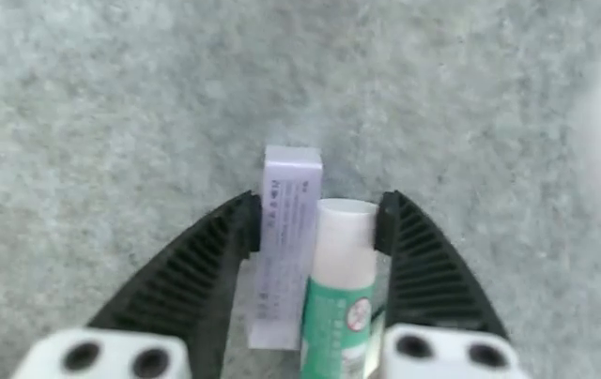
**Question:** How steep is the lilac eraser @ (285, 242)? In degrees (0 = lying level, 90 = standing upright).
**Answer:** 2 degrees.

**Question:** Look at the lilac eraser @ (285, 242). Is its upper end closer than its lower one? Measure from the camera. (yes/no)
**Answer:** Yes.

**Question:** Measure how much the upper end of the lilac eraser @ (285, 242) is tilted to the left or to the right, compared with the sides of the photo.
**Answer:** 6 degrees to the right.

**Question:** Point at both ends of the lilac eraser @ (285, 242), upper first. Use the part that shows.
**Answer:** (295, 145) and (274, 350)

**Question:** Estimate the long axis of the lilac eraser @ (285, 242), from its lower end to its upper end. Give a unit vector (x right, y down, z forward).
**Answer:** [0.10, -0.92, -0.38]

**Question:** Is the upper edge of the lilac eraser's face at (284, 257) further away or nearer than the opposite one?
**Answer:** Nearer.

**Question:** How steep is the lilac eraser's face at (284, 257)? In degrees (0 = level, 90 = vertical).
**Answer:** 3 degrees.

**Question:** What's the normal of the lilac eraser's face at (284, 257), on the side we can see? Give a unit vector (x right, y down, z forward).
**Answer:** [-0.01, 0.38, -0.92]

